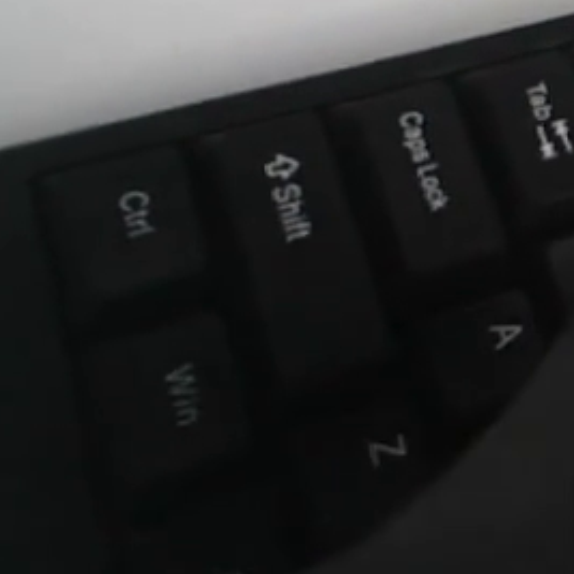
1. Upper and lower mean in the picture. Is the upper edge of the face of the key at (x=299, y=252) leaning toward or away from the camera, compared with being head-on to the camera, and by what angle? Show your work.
Normal (right, down, forward): x=-0.05, y=-0.28, z=-0.96
Result: Away from the camera by 18°
